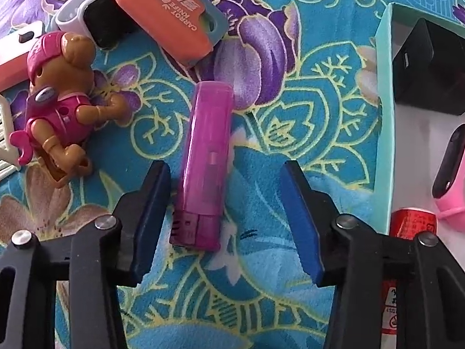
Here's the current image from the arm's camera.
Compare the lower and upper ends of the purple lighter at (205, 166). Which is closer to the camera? Lower.
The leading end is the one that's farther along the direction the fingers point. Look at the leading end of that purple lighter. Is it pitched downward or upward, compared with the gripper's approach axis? Up.
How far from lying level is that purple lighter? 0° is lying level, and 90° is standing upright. 4°.
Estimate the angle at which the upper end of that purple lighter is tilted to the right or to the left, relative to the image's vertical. Right by 8°.
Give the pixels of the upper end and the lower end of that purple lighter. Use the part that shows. (216, 81) and (194, 250)
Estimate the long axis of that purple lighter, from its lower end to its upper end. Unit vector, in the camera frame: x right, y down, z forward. [0.08, -0.94, 0.32]
